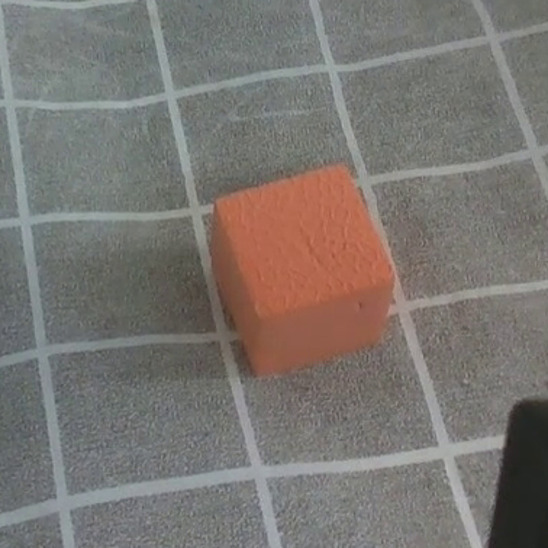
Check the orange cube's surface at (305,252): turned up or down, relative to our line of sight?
up

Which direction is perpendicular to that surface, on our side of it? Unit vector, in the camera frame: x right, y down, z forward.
[0.06, -0.44, -0.90]

